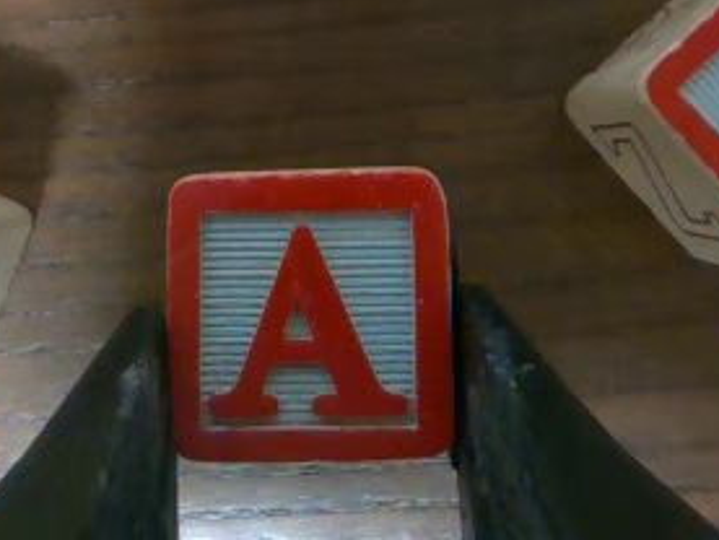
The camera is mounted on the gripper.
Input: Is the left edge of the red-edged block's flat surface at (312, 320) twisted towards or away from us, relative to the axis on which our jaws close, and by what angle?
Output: away by 1 degree
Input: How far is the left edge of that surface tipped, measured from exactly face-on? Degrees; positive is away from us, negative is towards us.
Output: 0
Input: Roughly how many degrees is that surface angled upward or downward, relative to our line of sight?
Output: down by 10 degrees
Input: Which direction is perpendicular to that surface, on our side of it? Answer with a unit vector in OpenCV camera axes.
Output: x=0.06, y=0.12, z=-0.99
